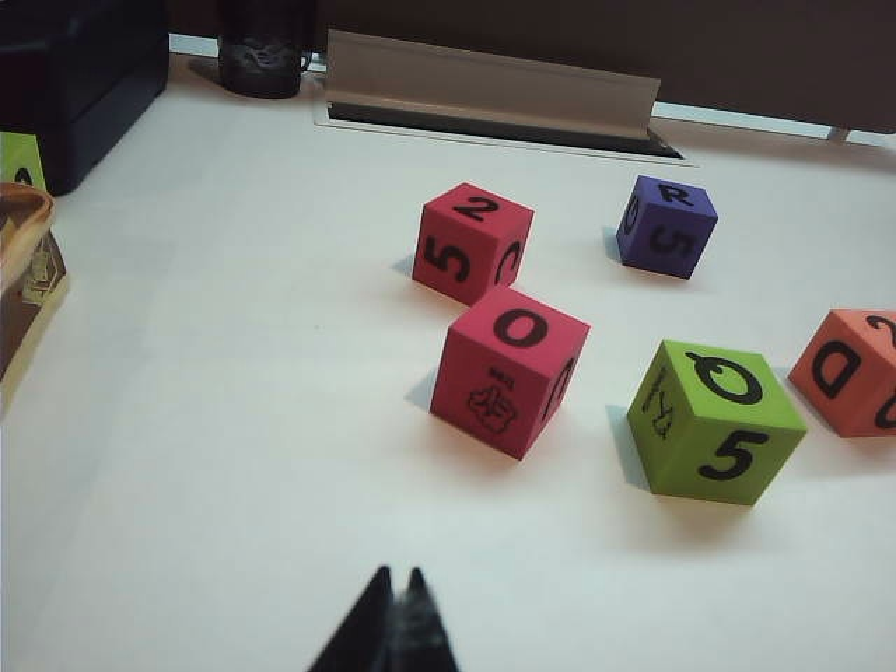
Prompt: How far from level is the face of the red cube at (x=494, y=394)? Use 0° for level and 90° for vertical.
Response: 89°

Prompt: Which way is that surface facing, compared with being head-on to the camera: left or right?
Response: Left

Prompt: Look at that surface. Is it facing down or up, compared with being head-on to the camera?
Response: Down

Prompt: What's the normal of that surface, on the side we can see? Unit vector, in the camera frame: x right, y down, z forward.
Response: (-0.50, 0.43, -0.75)

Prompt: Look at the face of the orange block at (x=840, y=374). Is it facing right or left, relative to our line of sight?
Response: Left

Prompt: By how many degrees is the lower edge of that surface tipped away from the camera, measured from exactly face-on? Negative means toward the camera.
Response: 0

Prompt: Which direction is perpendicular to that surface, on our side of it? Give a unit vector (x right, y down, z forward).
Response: (-0.96, -0.02, -0.26)

